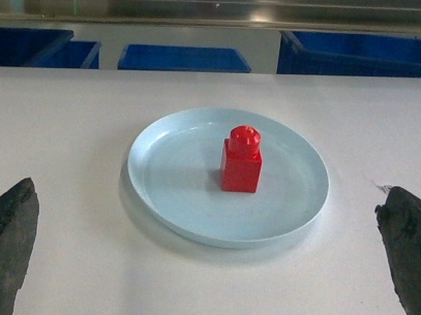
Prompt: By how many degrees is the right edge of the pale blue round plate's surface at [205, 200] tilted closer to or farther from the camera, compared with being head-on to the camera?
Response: farther from the camera by 6°

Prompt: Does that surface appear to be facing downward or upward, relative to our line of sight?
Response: upward

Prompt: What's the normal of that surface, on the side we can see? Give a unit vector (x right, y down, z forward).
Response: x=0.08, y=-0.76, z=-0.64

